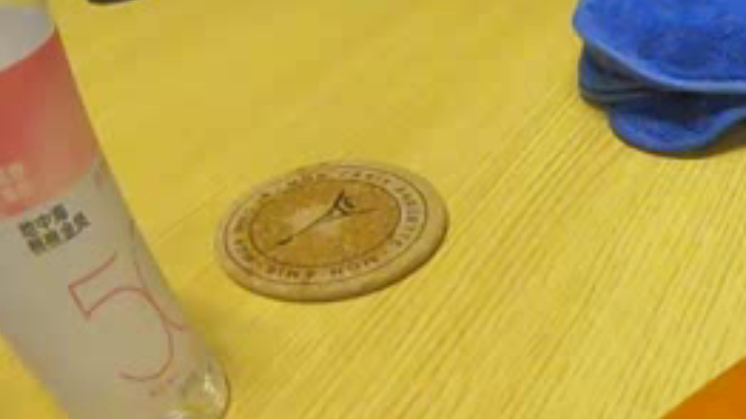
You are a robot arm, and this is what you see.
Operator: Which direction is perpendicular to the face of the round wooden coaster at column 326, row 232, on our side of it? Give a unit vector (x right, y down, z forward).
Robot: [-0.24, -0.81, -0.54]
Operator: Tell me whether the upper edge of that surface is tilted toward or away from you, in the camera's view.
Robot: Away.
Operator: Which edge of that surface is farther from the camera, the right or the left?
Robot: Left.
